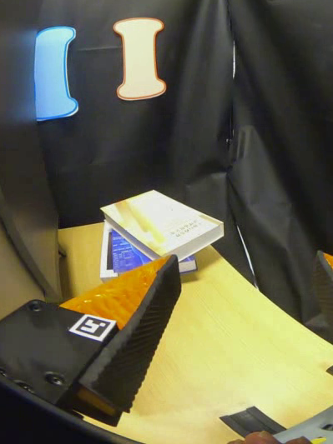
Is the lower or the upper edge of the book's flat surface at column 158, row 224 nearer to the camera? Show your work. Normal (right, down, forward): x=-0.15, y=-0.77, z=-0.62
Result: lower
